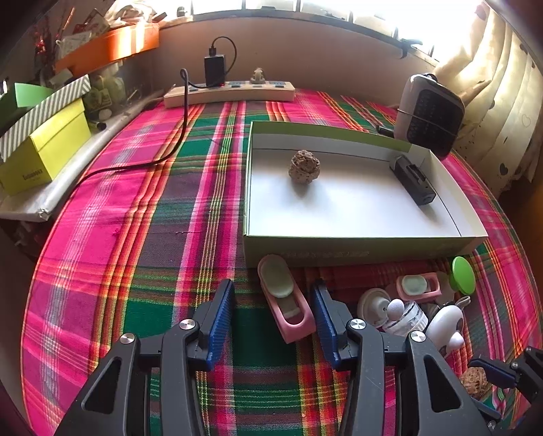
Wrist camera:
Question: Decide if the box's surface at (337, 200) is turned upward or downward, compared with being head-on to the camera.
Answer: up

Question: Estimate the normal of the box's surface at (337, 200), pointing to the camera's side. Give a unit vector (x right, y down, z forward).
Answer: x=0.07, y=-0.63, z=-0.77

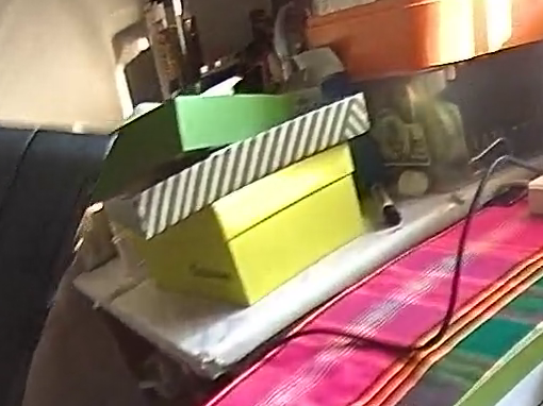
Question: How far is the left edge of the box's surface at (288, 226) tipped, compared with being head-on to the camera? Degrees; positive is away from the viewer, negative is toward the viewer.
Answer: -31

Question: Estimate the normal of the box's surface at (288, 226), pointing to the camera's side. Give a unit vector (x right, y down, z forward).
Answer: x=0.49, y=0.05, z=-0.87

